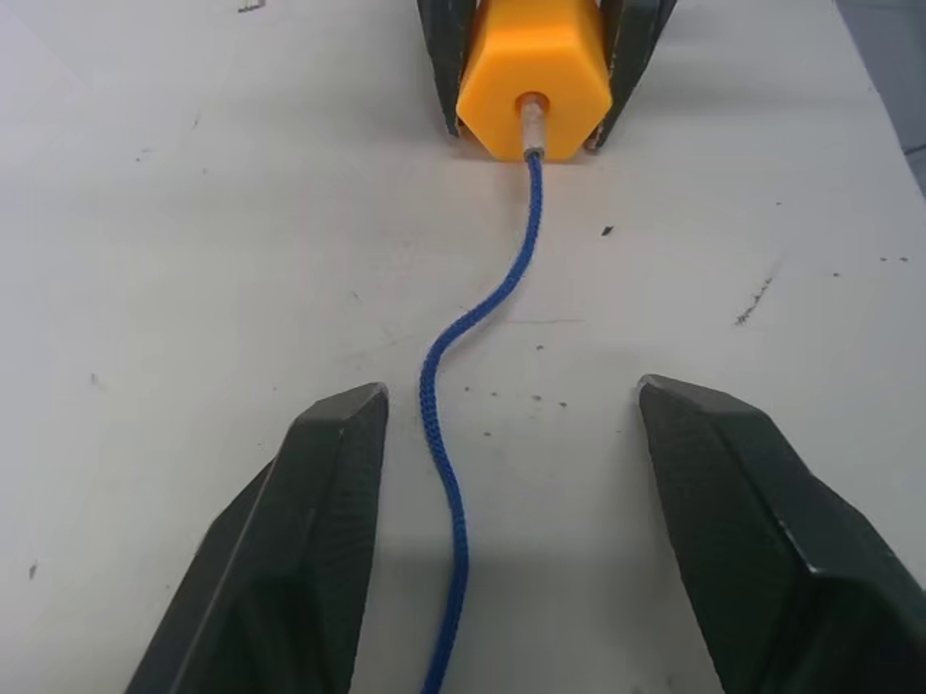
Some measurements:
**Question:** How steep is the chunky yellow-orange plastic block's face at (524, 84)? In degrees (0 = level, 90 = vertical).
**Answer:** 89°.

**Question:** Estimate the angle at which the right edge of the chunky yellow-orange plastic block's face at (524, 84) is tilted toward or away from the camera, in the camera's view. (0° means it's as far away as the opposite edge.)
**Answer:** Toward by 1°.

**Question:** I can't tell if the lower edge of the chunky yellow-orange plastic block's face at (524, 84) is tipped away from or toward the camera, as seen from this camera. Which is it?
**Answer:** Away.

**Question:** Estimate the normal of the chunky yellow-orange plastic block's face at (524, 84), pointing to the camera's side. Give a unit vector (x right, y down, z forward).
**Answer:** (-0.08, 0.88, -0.47)

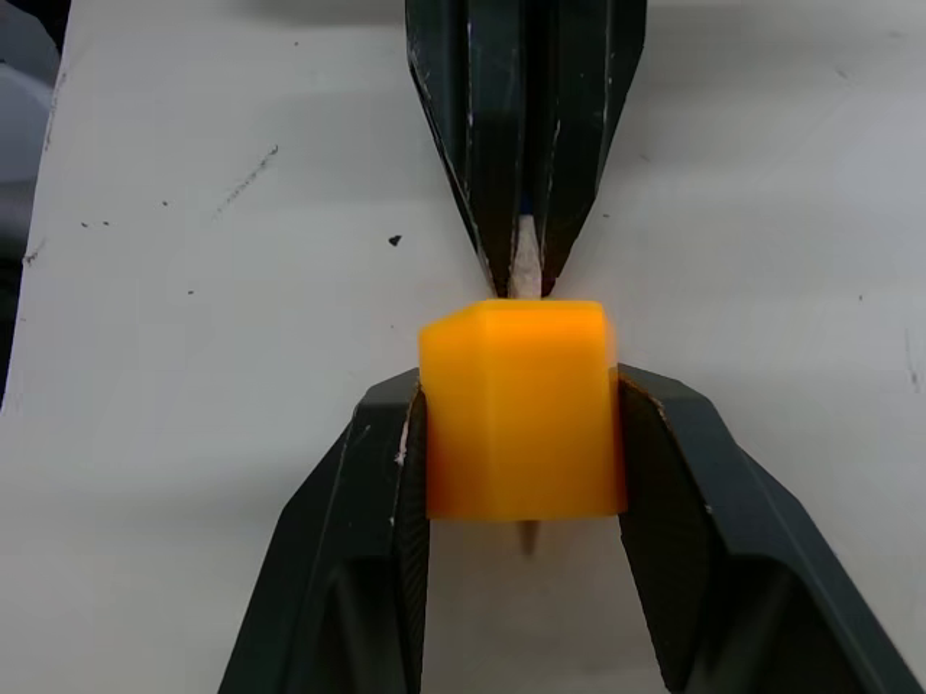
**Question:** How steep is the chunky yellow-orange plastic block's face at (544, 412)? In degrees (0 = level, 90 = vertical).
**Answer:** 10°.

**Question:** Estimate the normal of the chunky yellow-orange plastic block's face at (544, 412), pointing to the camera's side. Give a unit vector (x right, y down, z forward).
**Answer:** (0.18, -0.21, -0.96)

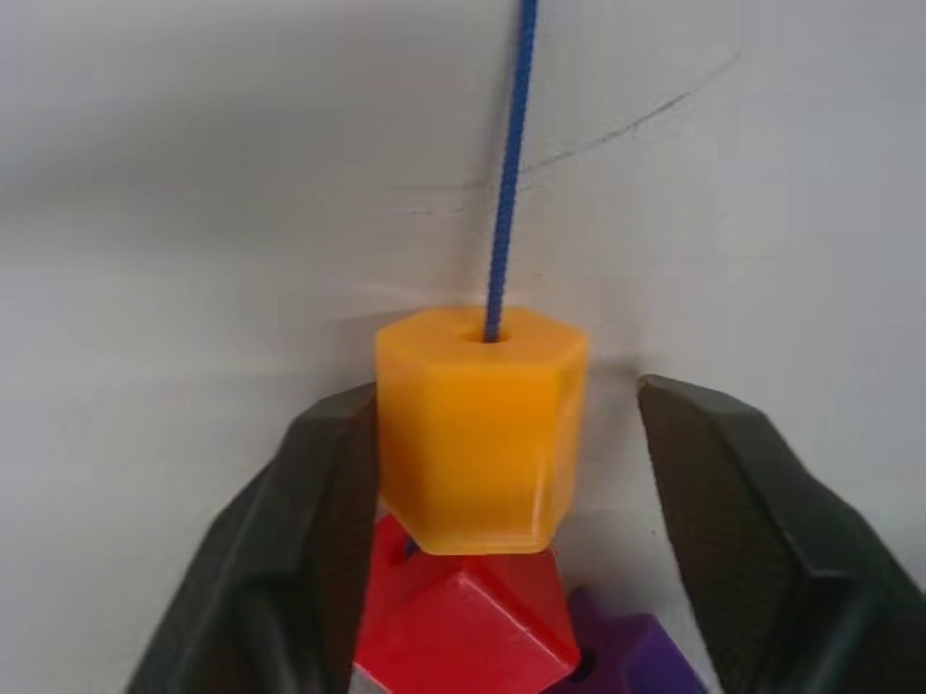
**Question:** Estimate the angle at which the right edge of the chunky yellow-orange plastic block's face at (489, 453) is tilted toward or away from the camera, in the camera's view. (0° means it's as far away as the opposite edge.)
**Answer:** Away by 5°.

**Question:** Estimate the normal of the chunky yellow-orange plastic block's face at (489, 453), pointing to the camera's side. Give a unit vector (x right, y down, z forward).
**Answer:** (0.04, 0.28, -0.96)

